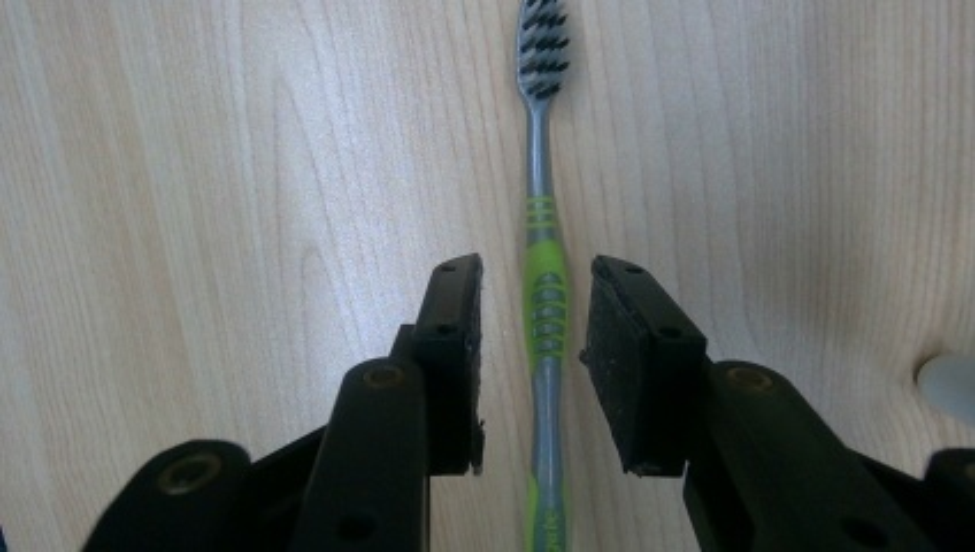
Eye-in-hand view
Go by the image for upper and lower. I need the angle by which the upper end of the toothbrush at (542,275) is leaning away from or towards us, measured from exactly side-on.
6 degrees towards
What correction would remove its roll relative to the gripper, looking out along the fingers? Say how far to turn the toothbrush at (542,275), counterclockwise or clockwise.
turn it 2 degrees CW
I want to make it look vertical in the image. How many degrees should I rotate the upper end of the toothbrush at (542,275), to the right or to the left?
turn it 1 degree right
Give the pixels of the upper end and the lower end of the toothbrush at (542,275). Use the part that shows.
(535,0) and (549,551)
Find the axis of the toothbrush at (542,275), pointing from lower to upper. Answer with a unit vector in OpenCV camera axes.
[-0.03, -1.00, -0.07]
